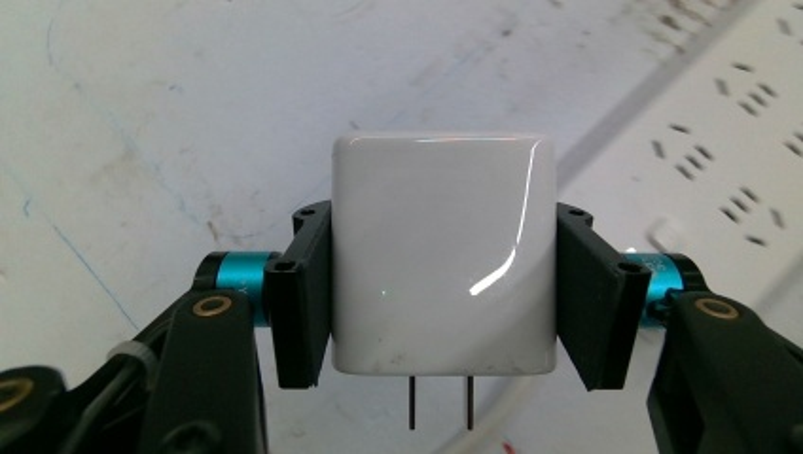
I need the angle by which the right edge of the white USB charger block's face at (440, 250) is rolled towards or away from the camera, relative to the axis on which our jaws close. 0°
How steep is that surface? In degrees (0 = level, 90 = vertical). 11°
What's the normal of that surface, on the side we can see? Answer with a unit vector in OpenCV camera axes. x=0.01, y=0.03, z=-1.00
